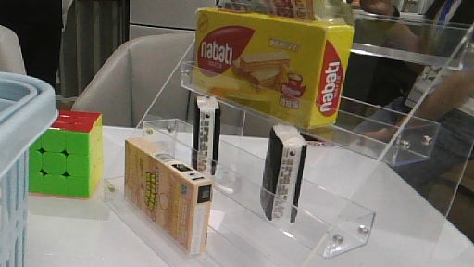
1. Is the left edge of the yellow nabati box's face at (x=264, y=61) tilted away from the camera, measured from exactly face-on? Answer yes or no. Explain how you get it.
Normal (right, down, forward): (-0.77, 0.11, -0.63)
Result: Yes.
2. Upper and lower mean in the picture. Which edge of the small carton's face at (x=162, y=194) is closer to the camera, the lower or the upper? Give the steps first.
Normal (right, down, forward): (-0.77, 0.08, -0.63)
Result: Upper.
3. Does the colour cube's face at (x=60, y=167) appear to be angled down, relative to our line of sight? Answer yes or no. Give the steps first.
Normal (right, down, forward): (0.09, 0.31, -0.95)
Result: Yes.
